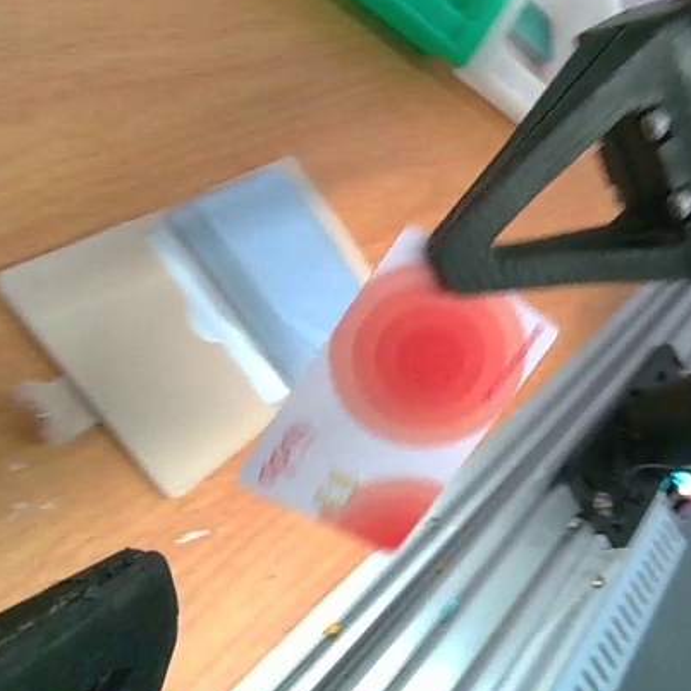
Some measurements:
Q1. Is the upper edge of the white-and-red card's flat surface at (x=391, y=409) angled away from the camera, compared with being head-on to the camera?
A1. nope

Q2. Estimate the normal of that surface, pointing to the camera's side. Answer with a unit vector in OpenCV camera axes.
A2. [-0.03, 0.30, -0.95]

